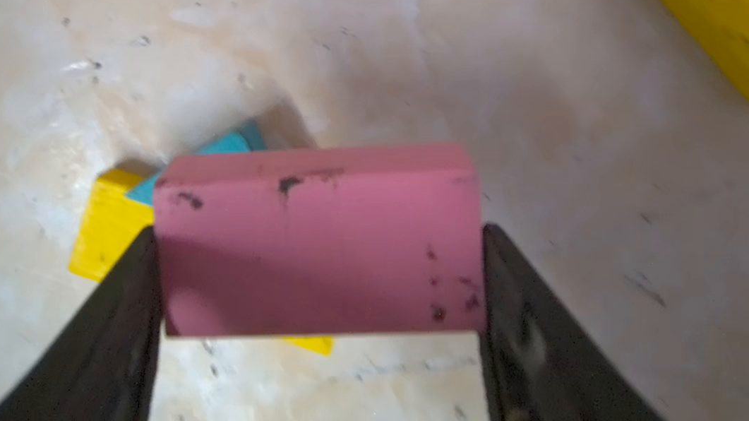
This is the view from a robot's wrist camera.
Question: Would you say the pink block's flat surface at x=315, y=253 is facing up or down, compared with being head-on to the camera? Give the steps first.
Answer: Normal (right, down, forward): (0.08, 0.43, -0.90)
Result: Down.

